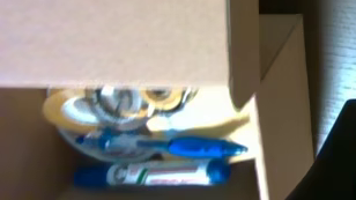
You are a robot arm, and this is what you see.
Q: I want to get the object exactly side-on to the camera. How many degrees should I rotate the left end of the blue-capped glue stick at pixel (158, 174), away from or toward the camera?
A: turn it toward the camera by 46 degrees
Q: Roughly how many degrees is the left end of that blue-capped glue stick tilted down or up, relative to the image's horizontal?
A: down by 2 degrees
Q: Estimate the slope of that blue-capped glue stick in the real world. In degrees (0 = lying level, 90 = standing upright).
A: 8 degrees
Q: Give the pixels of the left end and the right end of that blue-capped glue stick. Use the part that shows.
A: (74, 177) and (229, 172)
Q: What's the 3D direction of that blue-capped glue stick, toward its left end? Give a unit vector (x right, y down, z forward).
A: [-0.73, 0.03, 0.69]
